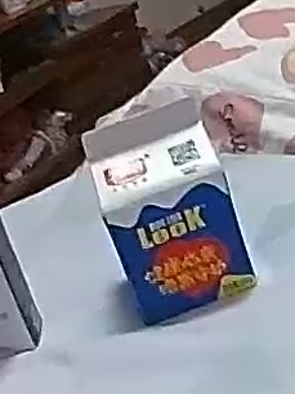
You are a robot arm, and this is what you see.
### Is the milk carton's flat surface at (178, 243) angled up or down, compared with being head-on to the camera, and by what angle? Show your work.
Normal (right, down, forward): (0.16, 0.30, -0.94)
Result: 21 deg down

